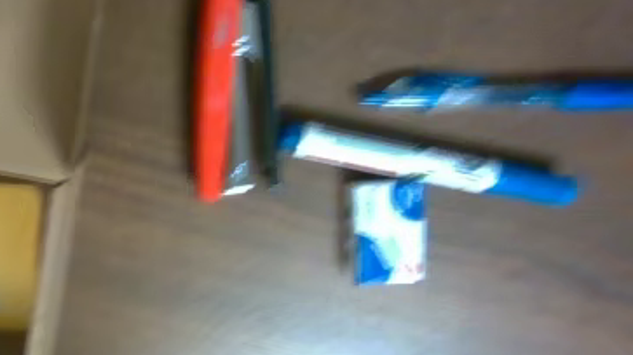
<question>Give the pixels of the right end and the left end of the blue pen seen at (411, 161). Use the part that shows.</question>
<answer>(577, 194) and (279, 133)</answer>
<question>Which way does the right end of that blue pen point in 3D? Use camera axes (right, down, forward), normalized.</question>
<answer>x=0.92, y=0.22, z=0.33</answer>
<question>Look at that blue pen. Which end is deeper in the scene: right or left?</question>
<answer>Right</answer>
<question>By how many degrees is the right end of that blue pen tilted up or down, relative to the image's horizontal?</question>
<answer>Down by 12 degrees</answer>
